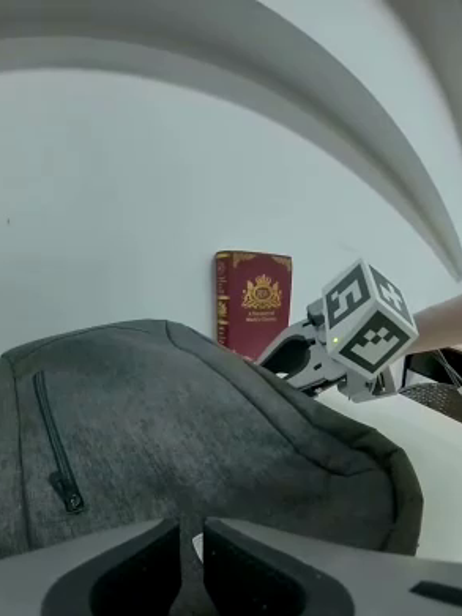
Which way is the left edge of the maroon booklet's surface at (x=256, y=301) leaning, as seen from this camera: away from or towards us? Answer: Towards us.
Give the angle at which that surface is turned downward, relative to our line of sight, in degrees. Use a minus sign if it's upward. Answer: 4
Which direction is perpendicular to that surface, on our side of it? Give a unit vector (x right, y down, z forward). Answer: [0.48, 0.07, -0.87]
